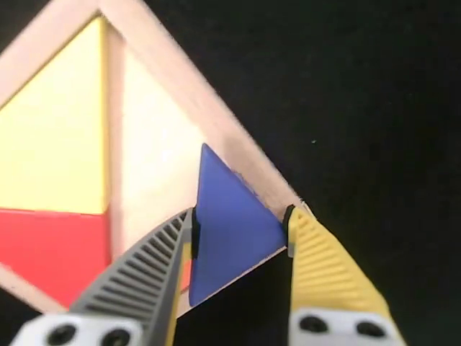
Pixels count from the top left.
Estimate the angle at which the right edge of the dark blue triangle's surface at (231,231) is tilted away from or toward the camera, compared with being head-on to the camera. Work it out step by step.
Normal (right, down, forward): [0.07, 0.39, -0.92]
Result: 5° away

